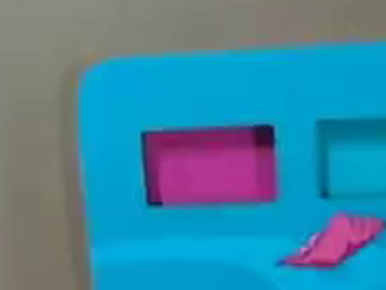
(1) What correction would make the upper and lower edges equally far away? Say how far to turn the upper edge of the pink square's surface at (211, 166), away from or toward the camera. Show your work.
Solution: Normal (right, down, forward): x=-0.13, y=-0.03, z=-0.99
Result: 0°
